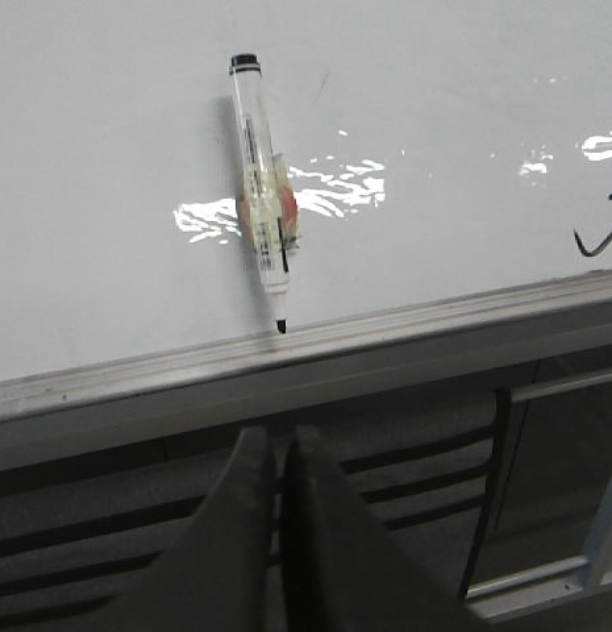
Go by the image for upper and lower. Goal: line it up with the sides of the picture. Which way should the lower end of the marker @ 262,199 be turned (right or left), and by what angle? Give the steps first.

Ends: lower 282,333; upper 241,54
Result: Turn it left by 8 degrees

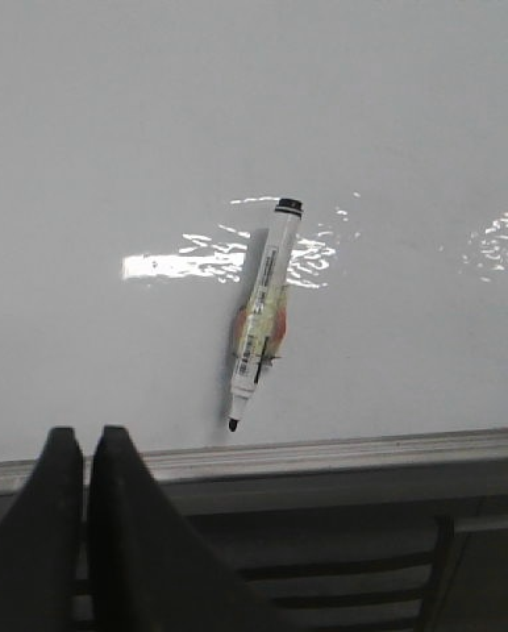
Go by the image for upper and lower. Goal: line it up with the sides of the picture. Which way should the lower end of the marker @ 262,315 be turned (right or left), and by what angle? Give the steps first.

Ends: lower 231,431; upper 293,199
Result: Turn it right by 15 degrees

